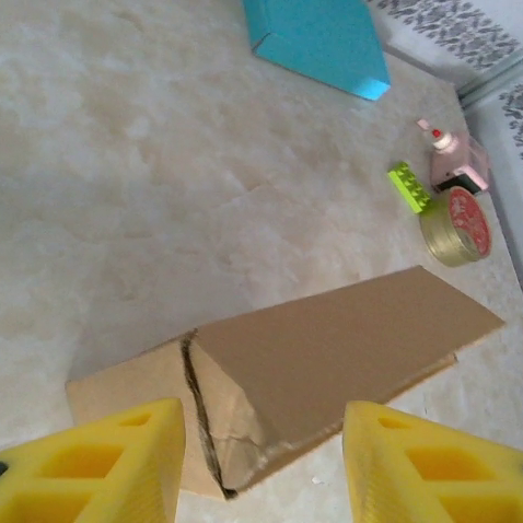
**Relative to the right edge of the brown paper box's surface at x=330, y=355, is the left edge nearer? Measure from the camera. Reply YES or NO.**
YES

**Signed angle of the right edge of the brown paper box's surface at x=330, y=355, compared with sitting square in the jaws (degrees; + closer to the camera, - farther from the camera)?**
-16

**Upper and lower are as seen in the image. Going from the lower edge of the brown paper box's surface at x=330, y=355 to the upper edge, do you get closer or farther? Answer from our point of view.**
Farther.

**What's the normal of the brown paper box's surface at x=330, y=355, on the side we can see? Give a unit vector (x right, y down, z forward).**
[0.28, -0.83, -0.48]

